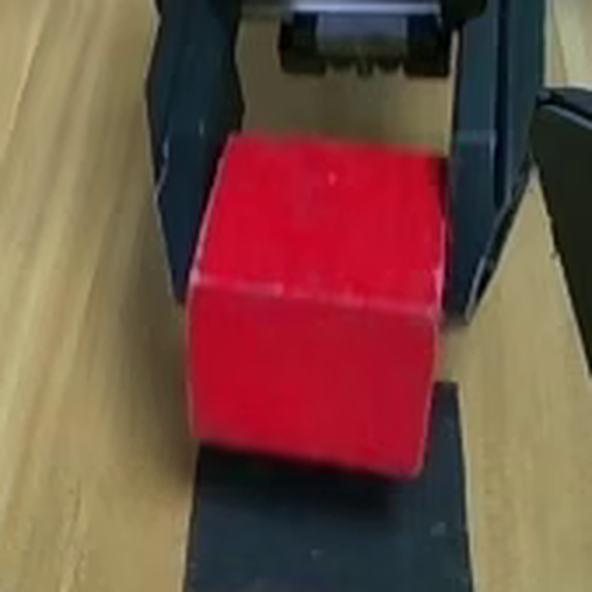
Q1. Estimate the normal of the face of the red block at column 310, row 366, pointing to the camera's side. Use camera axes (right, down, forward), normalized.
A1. [-0.16, 0.62, -0.77]

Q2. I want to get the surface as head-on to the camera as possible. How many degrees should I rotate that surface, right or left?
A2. Turn it right by 12 degrees.

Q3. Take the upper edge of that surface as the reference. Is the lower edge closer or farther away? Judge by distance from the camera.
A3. Farther away.

